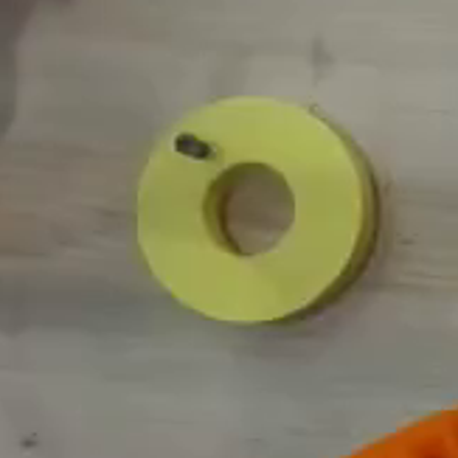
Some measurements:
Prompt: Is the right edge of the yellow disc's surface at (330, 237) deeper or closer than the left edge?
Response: closer

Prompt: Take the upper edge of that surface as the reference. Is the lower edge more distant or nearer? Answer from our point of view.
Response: nearer

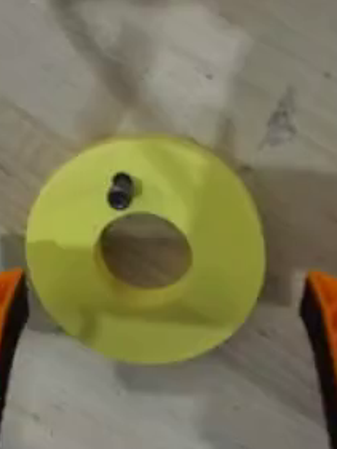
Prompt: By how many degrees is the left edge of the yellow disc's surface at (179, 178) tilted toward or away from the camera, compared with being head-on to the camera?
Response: 4 degrees away

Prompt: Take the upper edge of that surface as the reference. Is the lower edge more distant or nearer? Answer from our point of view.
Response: more distant

